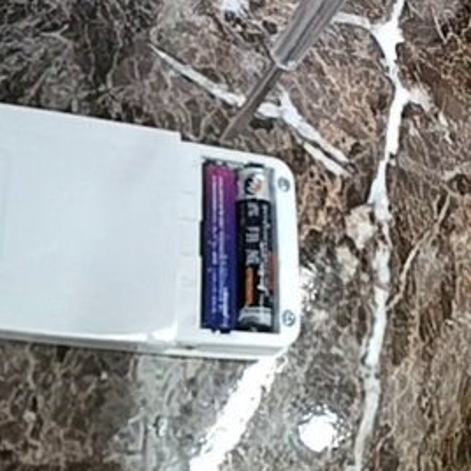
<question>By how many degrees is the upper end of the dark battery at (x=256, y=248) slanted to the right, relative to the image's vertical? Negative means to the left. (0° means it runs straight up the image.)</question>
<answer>-2</answer>
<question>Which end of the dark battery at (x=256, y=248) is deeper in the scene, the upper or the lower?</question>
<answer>upper</answer>
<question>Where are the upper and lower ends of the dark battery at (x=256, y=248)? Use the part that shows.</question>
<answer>(x=252, y=165) and (x=258, y=331)</answer>
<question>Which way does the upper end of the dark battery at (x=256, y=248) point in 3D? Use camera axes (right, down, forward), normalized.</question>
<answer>[-0.03, -0.95, 0.31]</answer>
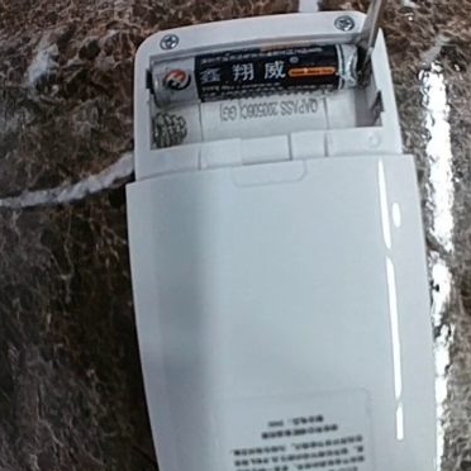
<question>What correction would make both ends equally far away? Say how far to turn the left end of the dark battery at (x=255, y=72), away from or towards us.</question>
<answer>turn it towards us by 4°</answer>
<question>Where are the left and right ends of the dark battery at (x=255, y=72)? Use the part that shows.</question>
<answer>(x=152, y=84) and (x=358, y=69)</answer>
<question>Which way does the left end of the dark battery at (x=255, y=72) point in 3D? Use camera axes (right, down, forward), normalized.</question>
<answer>[-0.99, 0.06, 0.13]</answer>
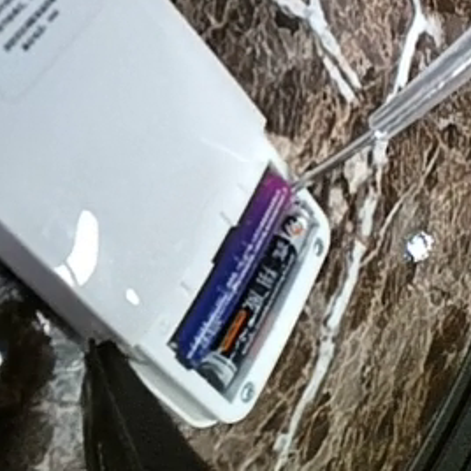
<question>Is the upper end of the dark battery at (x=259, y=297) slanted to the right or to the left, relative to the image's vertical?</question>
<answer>right</answer>
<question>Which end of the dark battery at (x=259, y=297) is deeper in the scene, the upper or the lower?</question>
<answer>upper</answer>
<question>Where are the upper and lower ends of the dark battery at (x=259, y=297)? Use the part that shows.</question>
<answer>(x=303, y=209) and (x=210, y=383)</answer>
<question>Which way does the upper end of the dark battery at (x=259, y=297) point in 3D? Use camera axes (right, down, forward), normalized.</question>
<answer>[0.43, -0.79, 0.44]</answer>
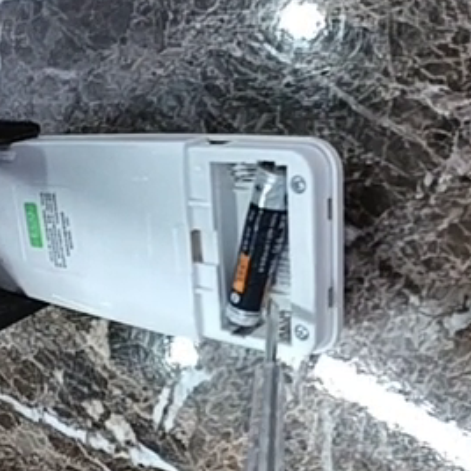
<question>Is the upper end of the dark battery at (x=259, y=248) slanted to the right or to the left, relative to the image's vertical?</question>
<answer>right</answer>
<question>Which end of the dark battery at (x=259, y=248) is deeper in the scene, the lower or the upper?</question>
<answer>lower</answer>
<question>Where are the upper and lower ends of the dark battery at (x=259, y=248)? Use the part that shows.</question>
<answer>(x=278, y=166) and (x=240, y=330)</answer>
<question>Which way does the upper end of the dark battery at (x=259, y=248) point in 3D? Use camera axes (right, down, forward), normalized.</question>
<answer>[0.20, -0.95, -0.25]</answer>
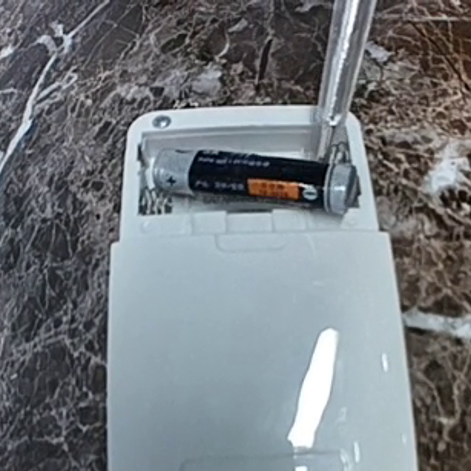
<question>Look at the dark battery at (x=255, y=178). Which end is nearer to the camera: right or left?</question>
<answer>right</answer>
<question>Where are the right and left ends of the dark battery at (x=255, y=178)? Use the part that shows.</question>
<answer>(x=358, y=194) and (x=152, y=167)</answer>
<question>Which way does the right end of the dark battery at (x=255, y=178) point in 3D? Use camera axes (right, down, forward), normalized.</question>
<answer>[0.95, 0.15, -0.26]</answer>
